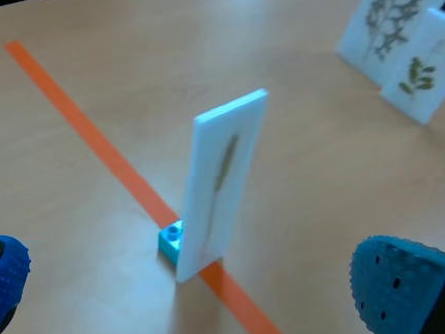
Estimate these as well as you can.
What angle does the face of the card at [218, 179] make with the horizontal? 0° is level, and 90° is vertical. 86 deg
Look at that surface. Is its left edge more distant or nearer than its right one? Nearer
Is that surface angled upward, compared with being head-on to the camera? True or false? False
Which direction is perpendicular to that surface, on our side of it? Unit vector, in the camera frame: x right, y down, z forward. x=0.68, y=0.55, z=-0.47
